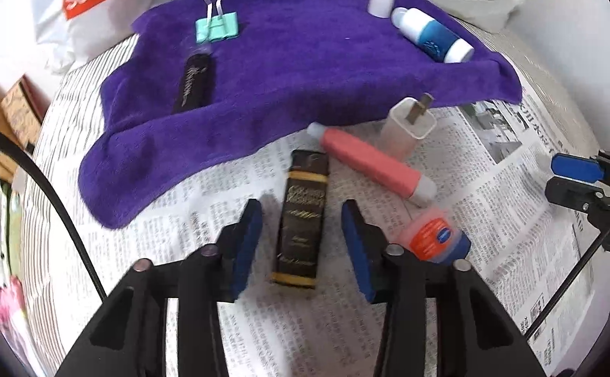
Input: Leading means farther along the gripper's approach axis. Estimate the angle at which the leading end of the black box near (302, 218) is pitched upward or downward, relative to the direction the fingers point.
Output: up by 45 degrees
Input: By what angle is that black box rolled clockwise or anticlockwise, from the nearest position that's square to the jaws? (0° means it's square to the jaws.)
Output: clockwise by 13 degrees
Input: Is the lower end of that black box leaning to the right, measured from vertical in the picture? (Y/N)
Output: N
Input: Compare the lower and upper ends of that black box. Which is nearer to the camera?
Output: lower
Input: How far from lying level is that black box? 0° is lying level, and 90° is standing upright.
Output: 4 degrees
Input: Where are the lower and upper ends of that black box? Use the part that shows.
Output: (290, 285) and (313, 151)
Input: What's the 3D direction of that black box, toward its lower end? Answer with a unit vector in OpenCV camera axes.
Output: (-0.16, 0.93, -0.33)
